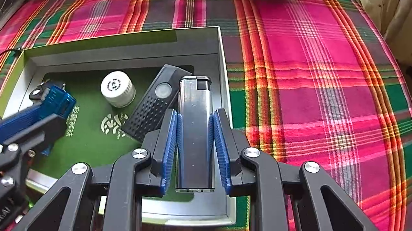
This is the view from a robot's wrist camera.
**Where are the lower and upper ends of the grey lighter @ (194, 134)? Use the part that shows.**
(195, 191) and (194, 76)

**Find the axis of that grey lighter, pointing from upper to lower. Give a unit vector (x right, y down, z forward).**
(0.04, 0.91, -0.42)

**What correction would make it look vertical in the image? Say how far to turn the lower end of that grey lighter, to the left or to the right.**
0 degrees.

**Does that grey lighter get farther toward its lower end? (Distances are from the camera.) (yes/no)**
No.

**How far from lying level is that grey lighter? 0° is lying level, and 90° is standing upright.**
2 degrees.

